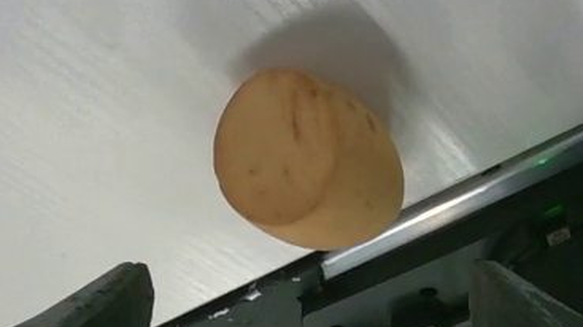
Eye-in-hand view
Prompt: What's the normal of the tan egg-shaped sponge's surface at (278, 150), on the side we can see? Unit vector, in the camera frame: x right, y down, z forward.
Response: [-0.50, -0.02, -0.86]

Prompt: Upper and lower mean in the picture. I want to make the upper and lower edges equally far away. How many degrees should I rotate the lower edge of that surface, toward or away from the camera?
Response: turn it away from the camera by 3°

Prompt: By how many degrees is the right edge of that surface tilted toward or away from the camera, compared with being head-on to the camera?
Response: toward by 31°

